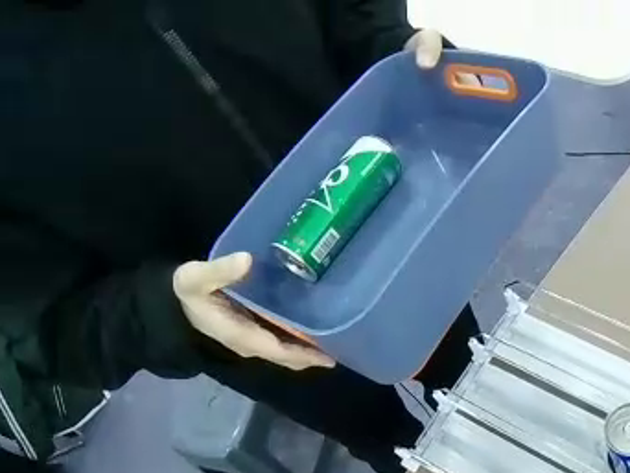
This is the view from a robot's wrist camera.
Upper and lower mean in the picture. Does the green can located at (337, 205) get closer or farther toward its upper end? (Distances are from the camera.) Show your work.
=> Ends: upper (390, 144); lower (287, 268)
Axis, lower to upper (right, down, forward): x=0.61, y=-0.75, z=0.25
Result: Farther
